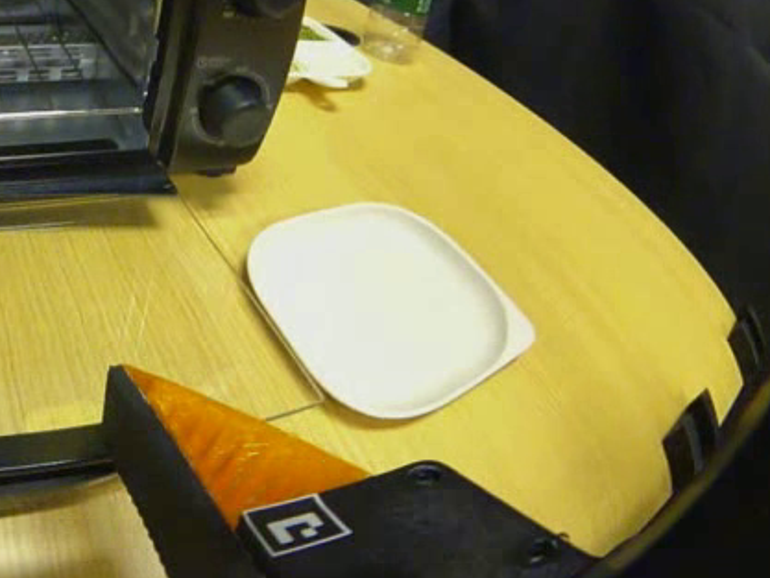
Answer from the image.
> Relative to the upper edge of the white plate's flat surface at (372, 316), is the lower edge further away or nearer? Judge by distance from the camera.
Nearer
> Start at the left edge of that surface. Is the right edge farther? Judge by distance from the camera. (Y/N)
Y
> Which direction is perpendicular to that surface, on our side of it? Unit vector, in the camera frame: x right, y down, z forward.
x=0.42, y=-0.64, z=-0.65
